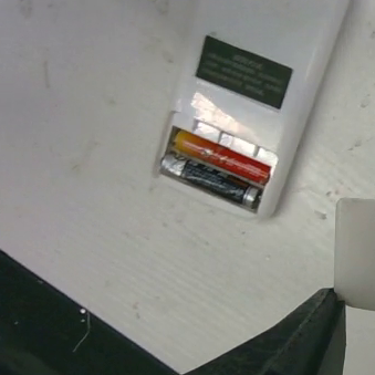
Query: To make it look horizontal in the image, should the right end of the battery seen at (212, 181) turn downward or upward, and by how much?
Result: turn it upward by 23°
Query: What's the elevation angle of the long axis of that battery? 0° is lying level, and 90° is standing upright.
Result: 2°
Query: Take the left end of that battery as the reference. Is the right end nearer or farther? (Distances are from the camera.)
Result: nearer
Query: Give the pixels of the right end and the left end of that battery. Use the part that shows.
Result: (259, 200) and (161, 159)
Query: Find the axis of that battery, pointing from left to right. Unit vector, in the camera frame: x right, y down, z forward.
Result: [0.85, 0.37, -0.37]
